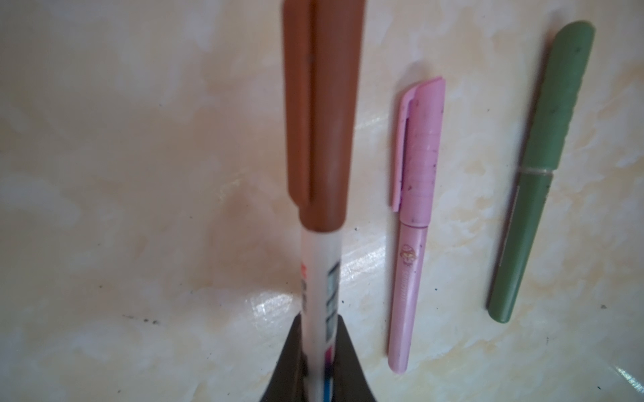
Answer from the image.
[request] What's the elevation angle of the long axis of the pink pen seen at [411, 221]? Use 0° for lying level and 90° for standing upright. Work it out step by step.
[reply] Ends: upper [424, 78]; lower [398, 373]
Axis, lower to upper (right, down, forward): x=0.00, y=-0.97, z=-0.26
Up: x=0.20, y=0.25, z=-0.95
Result: 0 deg
